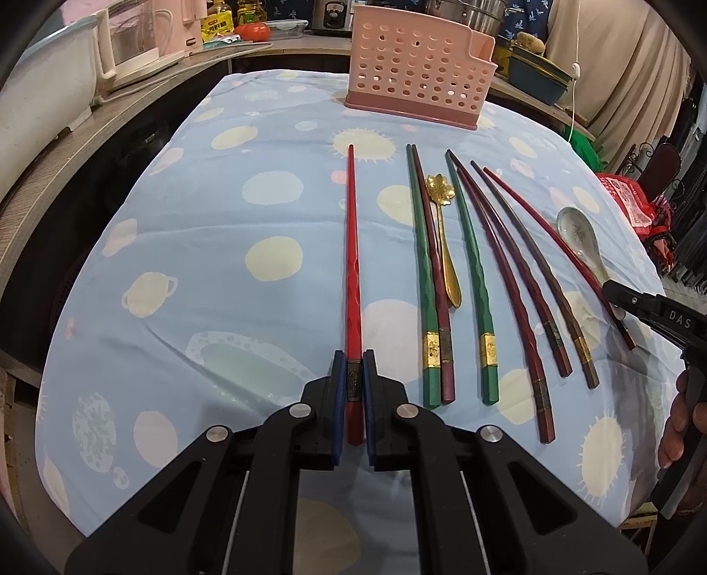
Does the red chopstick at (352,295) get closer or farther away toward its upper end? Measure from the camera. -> farther away
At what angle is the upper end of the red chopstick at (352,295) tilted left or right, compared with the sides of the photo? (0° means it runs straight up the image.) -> left by 1°
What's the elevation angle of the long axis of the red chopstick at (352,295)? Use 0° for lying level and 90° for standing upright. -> 2°
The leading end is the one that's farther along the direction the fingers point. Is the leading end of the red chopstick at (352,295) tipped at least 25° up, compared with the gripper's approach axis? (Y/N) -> Y
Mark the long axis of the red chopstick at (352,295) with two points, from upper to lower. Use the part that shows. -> (350,144) and (355,445)
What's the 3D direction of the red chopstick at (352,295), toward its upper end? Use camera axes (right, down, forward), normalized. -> (-0.01, -0.83, 0.56)
